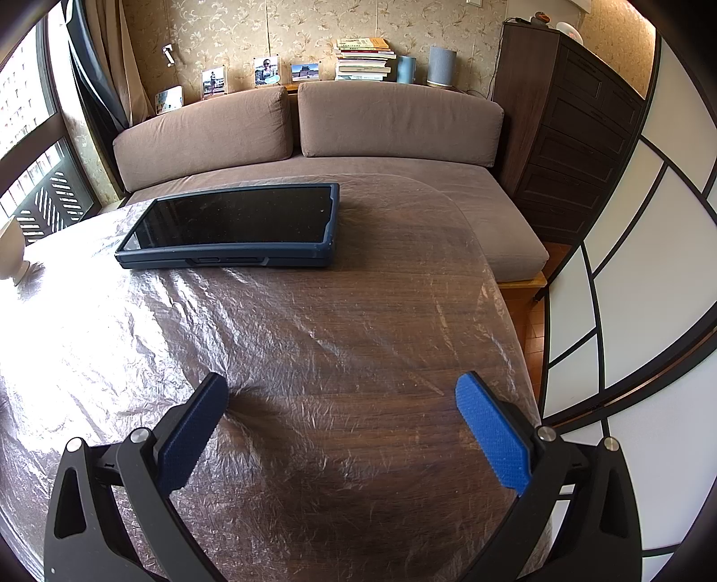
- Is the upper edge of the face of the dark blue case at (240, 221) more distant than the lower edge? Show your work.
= Normal (right, down, forward): x=0.04, y=-0.58, z=-0.81
Result: yes
